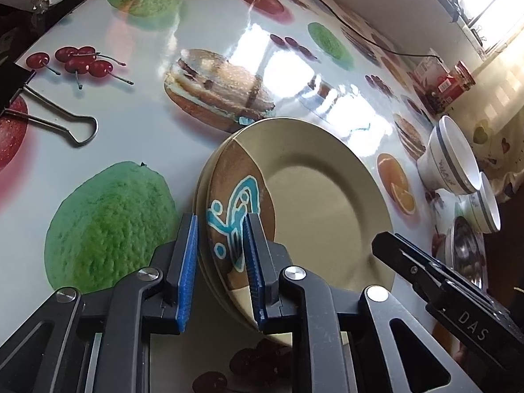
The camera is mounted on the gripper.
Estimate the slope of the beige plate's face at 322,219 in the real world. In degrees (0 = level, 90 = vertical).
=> 7 deg.
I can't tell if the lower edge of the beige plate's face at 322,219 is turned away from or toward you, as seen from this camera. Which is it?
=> Toward me.
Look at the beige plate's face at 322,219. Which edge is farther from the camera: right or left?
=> The right edge.
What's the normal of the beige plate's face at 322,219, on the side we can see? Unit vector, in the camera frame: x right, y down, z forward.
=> [0.43, -0.28, -0.86]
